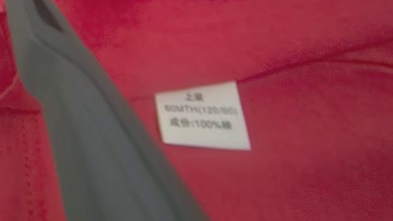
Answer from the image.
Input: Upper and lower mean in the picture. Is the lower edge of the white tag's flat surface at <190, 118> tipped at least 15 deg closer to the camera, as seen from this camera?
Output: yes
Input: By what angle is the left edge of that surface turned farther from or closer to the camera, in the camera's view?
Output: closer by 13 deg
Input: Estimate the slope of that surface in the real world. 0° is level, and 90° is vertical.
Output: 14 deg
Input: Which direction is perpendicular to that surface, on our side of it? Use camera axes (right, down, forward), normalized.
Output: (0.19, -0.60, -0.78)
